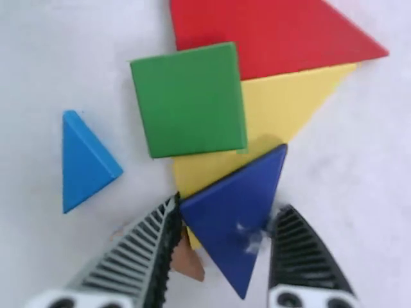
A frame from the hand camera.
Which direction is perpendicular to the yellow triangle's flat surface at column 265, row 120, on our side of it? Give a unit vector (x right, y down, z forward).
(-0.12, 0.36, -0.93)
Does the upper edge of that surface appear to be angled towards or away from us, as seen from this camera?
Towards
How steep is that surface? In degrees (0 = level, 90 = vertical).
4 degrees
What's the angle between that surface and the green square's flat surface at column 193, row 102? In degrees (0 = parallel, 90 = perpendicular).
2 degrees
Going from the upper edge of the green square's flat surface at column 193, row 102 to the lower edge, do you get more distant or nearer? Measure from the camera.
More distant
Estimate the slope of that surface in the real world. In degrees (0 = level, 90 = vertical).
2 degrees
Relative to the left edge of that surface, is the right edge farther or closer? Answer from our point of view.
Closer
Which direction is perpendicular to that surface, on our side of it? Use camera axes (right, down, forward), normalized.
(-0.14, 0.33, -0.93)
